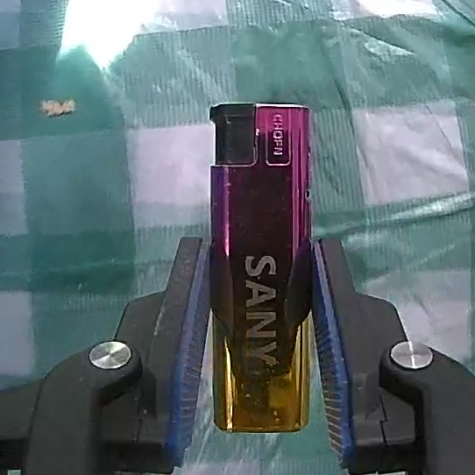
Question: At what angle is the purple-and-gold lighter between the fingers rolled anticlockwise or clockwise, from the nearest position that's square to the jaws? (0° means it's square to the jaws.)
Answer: 0 degrees

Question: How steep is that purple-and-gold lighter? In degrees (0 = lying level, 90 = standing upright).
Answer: 6 degrees

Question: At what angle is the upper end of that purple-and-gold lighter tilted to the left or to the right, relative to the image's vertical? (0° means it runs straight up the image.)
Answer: 1 degree to the right

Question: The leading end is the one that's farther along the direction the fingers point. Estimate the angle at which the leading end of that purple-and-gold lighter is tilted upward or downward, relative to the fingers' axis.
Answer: 71 degrees upward

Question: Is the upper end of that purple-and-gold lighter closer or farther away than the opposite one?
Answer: closer

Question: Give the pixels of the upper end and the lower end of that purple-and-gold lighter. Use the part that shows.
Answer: [262, 103] and [259, 433]

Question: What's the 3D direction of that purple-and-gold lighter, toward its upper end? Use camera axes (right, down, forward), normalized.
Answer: x=0.01, y=-0.99, z=-0.17

